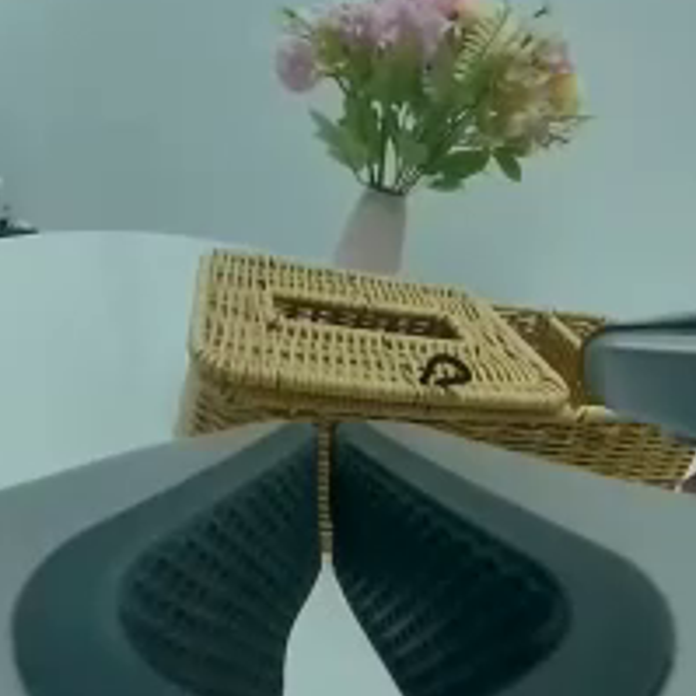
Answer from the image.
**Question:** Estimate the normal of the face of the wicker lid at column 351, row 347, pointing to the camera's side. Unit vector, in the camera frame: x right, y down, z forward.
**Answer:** [0.26, -0.85, -0.47]

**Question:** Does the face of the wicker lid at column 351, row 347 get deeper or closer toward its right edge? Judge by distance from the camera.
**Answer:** deeper

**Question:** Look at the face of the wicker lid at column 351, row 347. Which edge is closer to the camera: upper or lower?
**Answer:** lower

